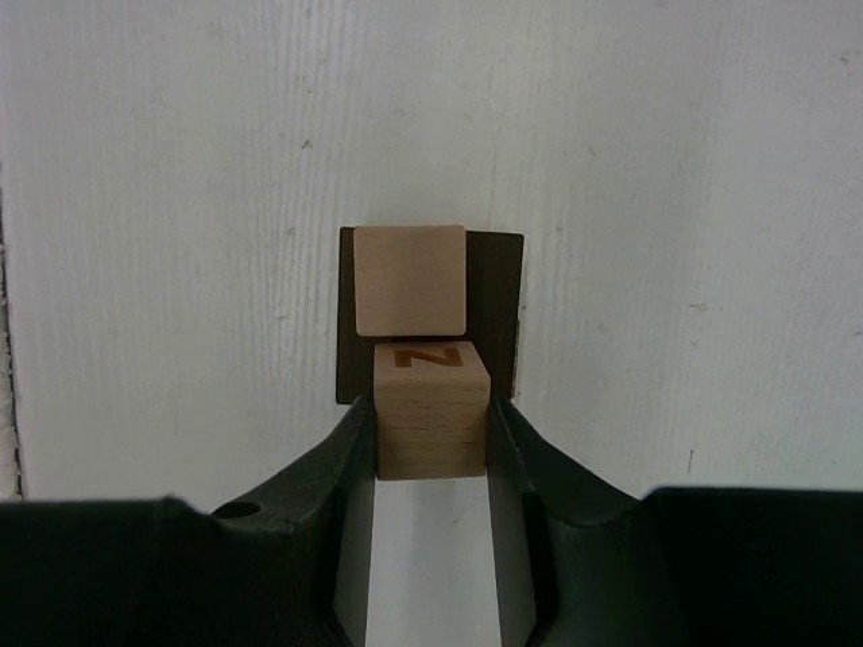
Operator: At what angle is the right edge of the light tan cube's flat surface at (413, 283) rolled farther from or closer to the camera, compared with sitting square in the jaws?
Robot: 2 degrees farther
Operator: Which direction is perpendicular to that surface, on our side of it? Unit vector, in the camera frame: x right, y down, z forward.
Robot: (0.01, 0.13, -0.99)
